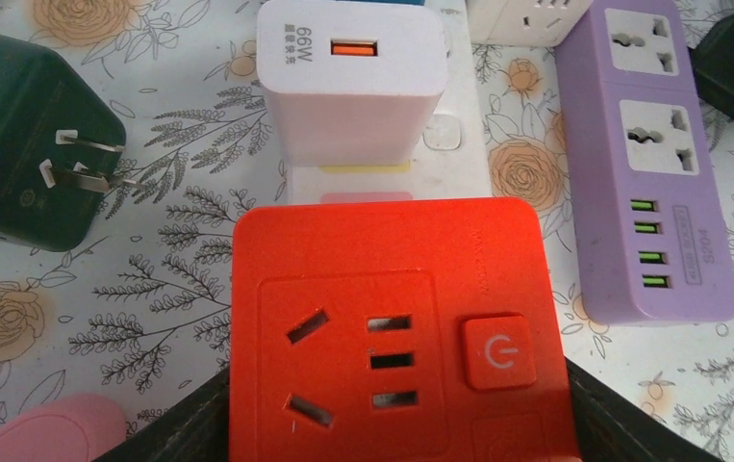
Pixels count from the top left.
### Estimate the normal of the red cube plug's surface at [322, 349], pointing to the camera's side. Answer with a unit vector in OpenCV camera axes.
x=0.06, y=-0.23, z=-0.97

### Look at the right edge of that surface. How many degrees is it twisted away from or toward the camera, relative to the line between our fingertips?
8 degrees away

